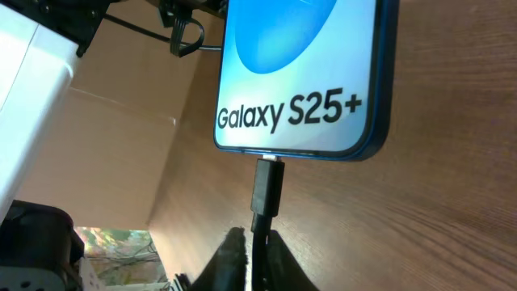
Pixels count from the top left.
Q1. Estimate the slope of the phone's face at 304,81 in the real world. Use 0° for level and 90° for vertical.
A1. 8 degrees.

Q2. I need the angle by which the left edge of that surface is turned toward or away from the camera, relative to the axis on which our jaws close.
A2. Away by 50 degrees.

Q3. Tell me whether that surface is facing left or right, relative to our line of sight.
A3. Left.

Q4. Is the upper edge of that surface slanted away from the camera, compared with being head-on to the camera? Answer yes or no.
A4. Yes.

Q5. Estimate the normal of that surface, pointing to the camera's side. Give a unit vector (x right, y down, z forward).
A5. x=-0.76, y=-0.10, z=-0.64

